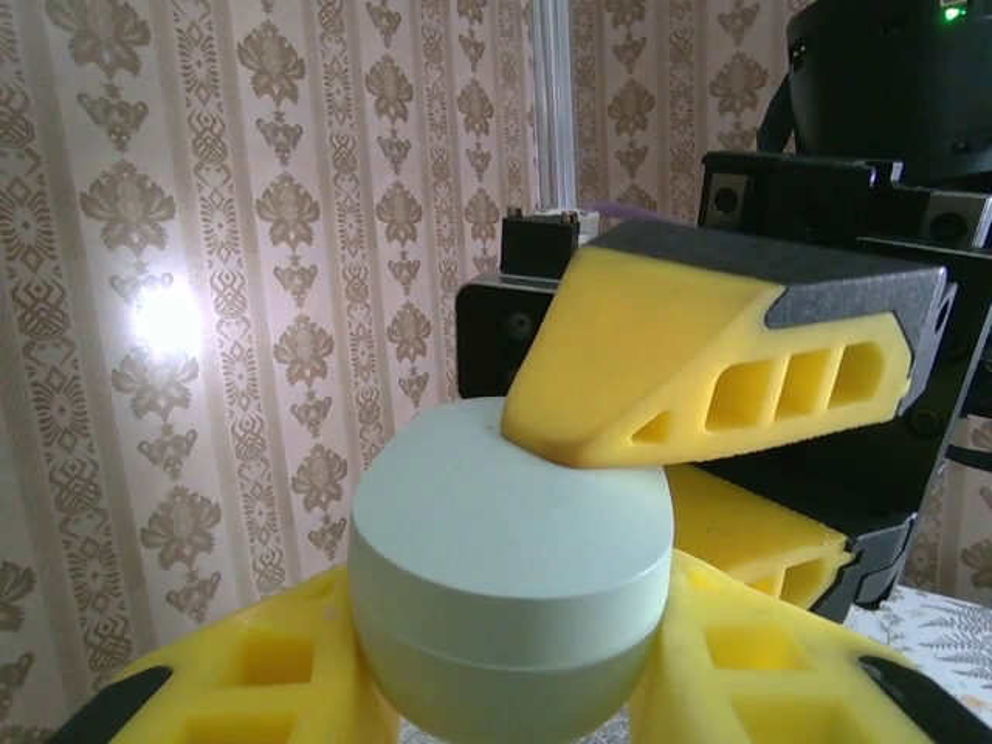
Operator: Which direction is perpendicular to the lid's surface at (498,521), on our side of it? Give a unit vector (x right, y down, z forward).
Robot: [0.05, -0.89, -0.45]
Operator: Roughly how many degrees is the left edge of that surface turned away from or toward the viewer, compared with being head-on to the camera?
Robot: 4° toward
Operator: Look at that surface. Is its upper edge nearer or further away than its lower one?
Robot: further away
